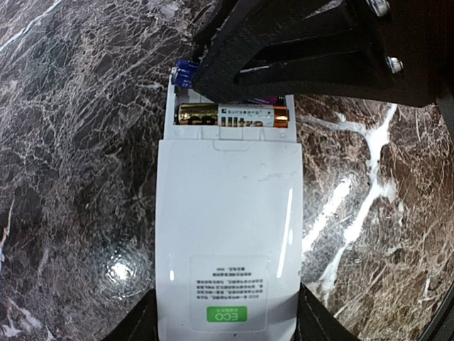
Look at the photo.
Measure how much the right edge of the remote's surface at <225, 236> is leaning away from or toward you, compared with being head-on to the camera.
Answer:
Away by 2 degrees.
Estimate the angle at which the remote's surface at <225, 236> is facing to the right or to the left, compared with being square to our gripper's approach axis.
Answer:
Right by 3 degrees.
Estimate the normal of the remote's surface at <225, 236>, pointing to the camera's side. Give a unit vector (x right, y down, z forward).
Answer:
[0.04, -0.15, -0.99]
